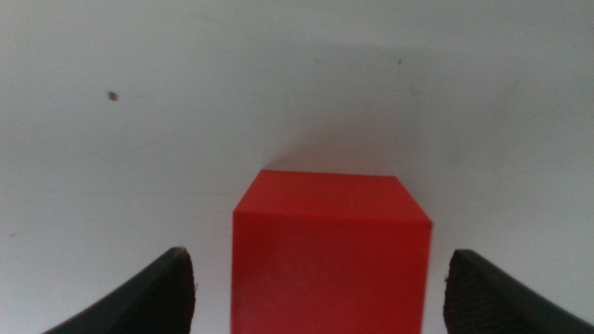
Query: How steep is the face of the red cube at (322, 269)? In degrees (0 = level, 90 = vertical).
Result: 1°
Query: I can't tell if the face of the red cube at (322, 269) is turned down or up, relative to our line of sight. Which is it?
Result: down
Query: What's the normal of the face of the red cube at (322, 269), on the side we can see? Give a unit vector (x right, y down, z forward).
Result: (-0.01, 0.16, -0.99)
